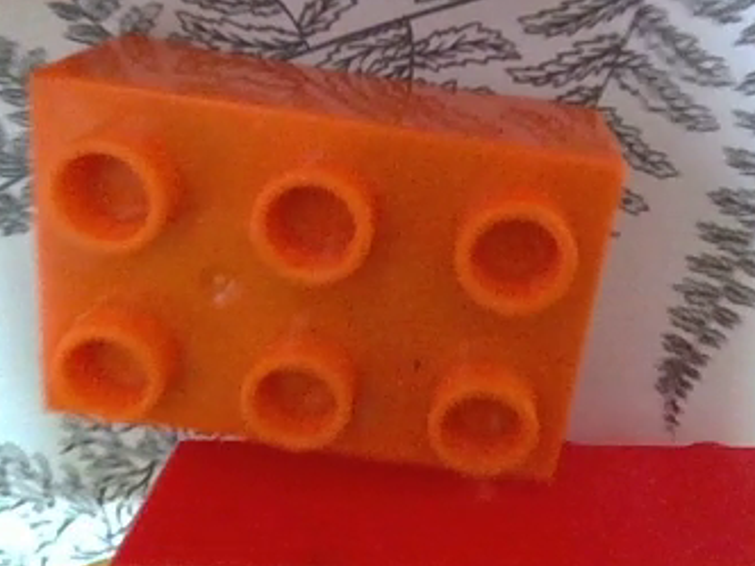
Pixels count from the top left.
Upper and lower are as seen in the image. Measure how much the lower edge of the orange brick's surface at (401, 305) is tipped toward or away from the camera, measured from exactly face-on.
25° away from the camera
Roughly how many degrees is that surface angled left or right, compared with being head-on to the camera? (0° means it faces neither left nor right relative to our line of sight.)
5° left
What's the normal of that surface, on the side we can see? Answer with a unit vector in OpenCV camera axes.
x=-0.11, y=0.39, z=-0.91
